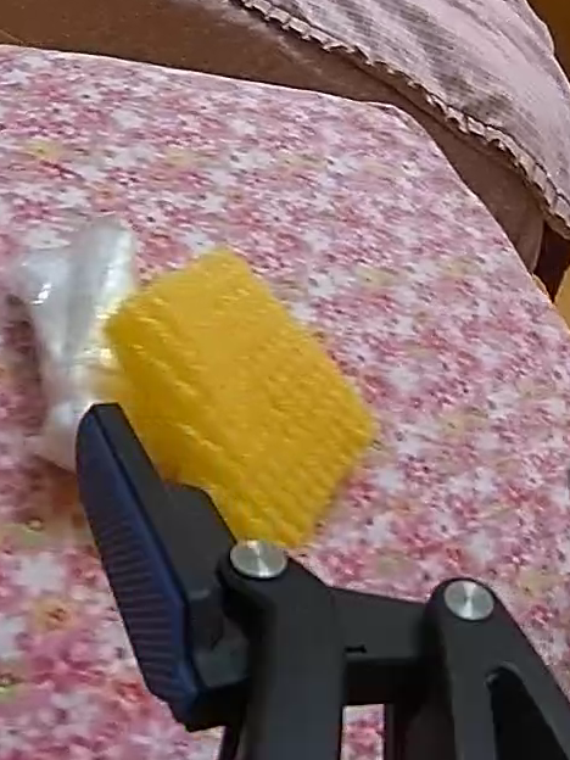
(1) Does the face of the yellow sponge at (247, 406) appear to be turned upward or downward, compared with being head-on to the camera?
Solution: Upward.
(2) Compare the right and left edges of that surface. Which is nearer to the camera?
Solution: The left edge.
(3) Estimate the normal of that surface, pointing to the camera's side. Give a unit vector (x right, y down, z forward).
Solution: [0.80, -0.38, -0.47]
